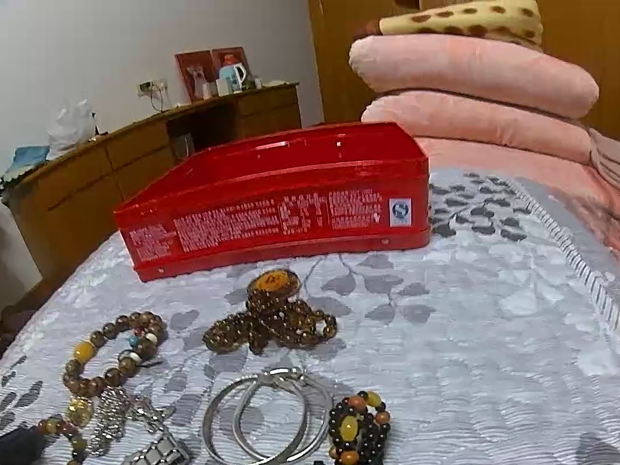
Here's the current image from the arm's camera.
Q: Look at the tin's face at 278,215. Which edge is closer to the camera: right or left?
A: Right
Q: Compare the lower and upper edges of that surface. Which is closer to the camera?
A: Upper
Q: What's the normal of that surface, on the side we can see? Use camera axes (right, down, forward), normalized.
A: x=-0.10, y=0.40, z=-0.91
